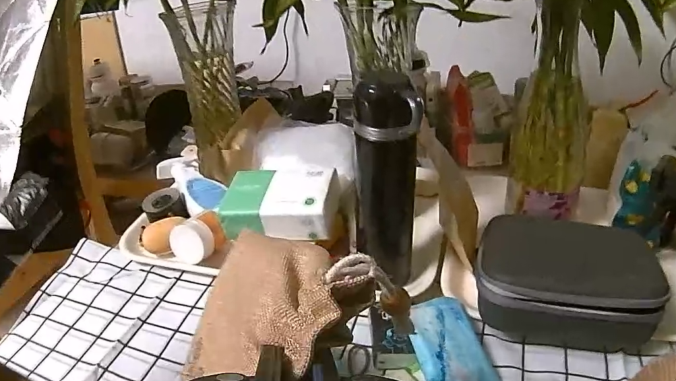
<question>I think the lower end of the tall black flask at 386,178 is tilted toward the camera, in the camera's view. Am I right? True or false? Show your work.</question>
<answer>Ends: lower 385,285; upper 384,72
Axis, upper to lower (right, down, forward): x=0.05, y=0.85, z=0.53
Result: False</answer>
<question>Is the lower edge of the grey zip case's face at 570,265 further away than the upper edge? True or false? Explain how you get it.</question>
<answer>Normal (right, down, forward): x=-0.10, y=-0.89, z=-0.44
Result: False</answer>
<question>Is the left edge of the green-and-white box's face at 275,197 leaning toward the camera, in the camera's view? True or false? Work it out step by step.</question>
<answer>Normal (right, down, forward): x=-0.16, y=-0.77, z=-0.62
Result: False</answer>
